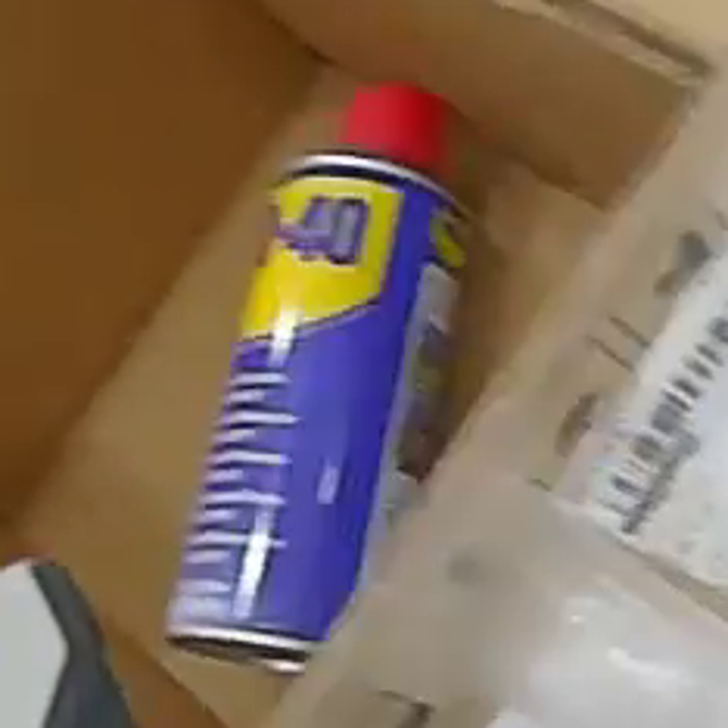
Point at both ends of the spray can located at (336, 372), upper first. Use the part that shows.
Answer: (412, 86) and (262, 661)
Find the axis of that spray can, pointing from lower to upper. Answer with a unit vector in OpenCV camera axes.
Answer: [0.24, -0.93, 0.29]
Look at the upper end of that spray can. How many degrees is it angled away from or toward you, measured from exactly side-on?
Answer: 17° away
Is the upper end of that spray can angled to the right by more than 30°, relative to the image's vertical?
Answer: no
